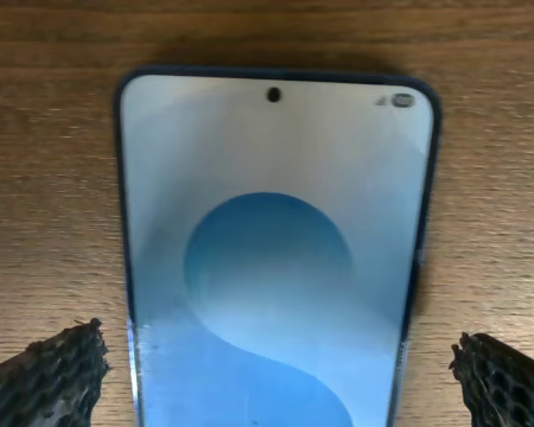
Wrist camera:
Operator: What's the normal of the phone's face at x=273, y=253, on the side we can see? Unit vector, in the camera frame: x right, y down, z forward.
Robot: [-0.10, 0.25, -0.96]
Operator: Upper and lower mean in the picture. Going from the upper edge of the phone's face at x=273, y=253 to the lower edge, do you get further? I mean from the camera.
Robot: yes
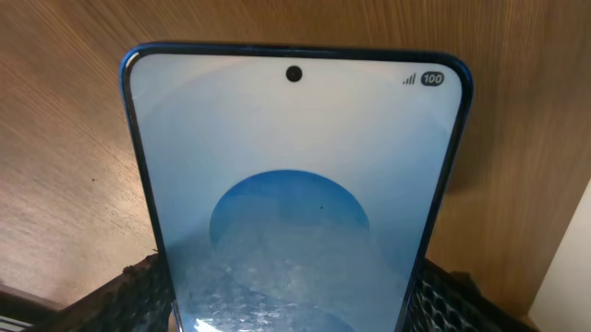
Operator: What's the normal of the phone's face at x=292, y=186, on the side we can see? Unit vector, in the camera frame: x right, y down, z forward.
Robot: [-0.04, 0.41, -0.91]
